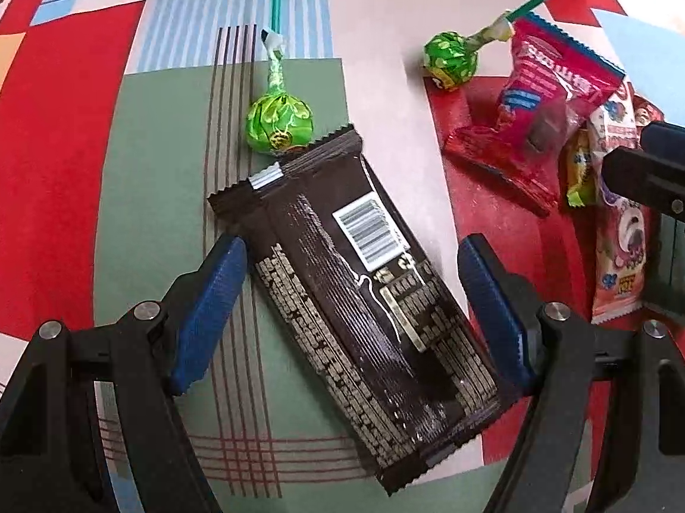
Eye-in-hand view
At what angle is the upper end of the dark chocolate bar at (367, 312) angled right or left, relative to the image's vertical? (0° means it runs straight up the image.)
Left by 30 deg.
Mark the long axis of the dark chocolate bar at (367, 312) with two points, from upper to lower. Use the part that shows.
(284, 155) and (459, 459)
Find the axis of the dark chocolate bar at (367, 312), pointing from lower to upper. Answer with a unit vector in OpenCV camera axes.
[-0.47, -0.88, 0.12]
